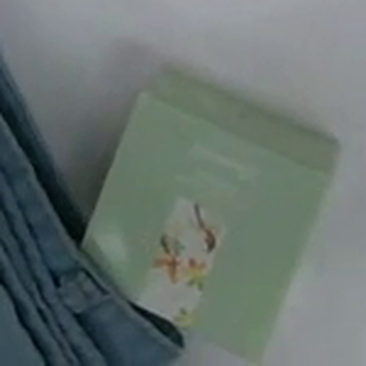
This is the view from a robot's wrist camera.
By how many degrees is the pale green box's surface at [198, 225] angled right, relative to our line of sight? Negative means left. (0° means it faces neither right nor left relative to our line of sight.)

-14

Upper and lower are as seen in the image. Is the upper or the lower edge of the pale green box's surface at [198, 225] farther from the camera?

The lower edge

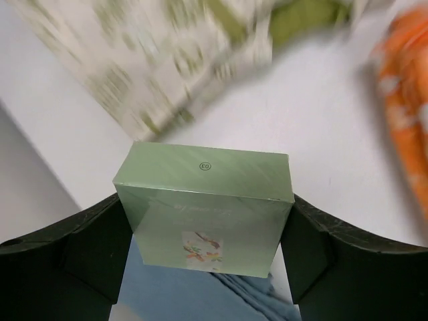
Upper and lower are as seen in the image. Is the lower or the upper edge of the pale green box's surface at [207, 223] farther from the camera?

The lower edge

